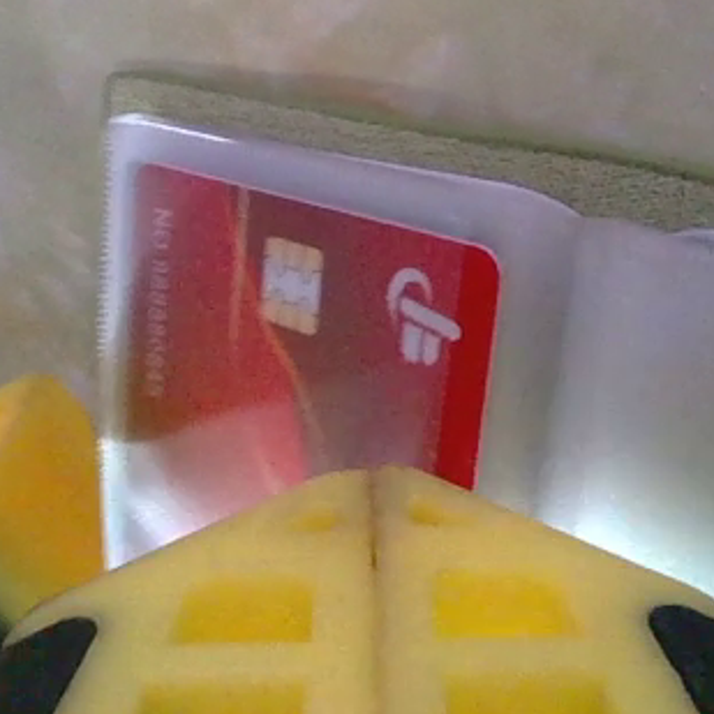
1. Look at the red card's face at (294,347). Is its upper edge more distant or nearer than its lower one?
Nearer.
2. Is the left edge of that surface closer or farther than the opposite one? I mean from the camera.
Farther.
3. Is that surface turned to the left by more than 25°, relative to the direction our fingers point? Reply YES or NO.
YES
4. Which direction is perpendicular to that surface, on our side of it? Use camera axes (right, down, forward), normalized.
(-0.53, 0.28, -0.80)
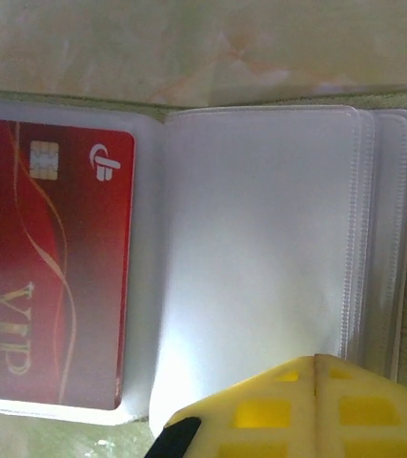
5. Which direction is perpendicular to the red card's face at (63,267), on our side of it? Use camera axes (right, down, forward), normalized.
(-0.36, 0.08, -0.93)
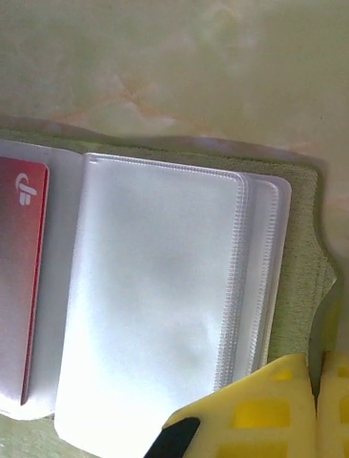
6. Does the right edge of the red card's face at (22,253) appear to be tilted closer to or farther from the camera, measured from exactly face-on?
Closer.
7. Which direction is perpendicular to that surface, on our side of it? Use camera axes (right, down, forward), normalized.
(-0.59, 0.04, -0.81)
